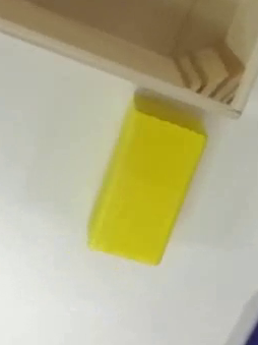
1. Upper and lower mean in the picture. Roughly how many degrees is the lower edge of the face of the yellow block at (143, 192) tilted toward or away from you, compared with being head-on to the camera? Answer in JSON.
{"direction": "away", "degrees": 21}
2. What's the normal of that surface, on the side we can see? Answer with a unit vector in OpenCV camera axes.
[-0.06, 0.33, -0.94]
